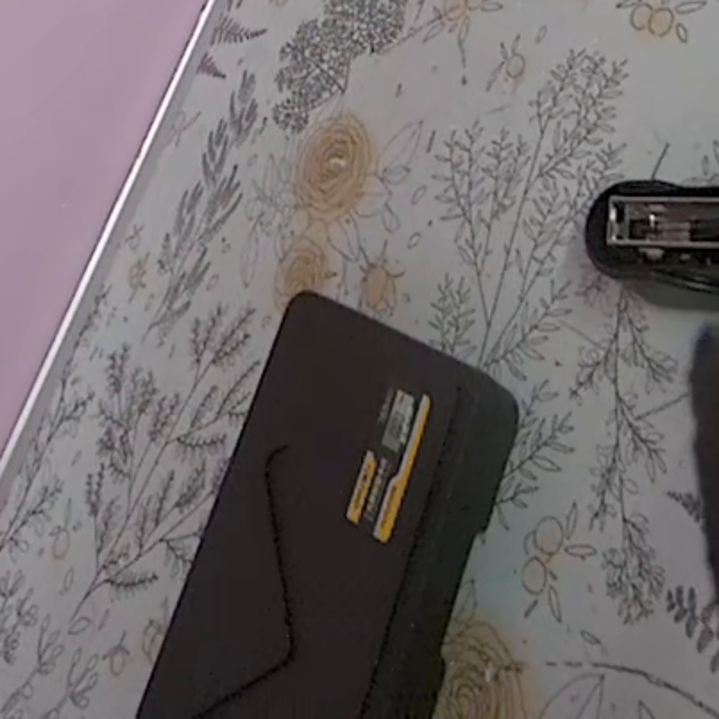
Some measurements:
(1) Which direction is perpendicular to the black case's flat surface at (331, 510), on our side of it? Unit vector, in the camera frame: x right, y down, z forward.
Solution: (-0.62, -0.25, -0.75)
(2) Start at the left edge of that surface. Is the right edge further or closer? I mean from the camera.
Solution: Closer
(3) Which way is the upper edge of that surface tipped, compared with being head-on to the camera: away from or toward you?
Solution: Away
